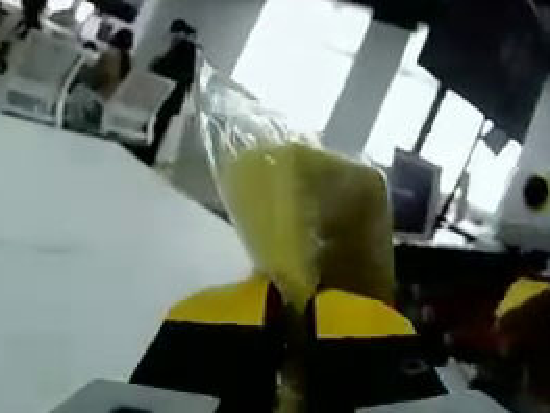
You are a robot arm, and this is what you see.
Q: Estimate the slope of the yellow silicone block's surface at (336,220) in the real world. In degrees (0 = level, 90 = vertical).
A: 63°
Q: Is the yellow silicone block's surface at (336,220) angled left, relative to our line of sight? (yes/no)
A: no
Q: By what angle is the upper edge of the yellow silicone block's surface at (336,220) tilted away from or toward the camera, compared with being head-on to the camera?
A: 0°
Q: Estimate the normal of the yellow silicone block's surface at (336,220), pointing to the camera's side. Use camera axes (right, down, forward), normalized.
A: (0.69, 0.00, -0.73)
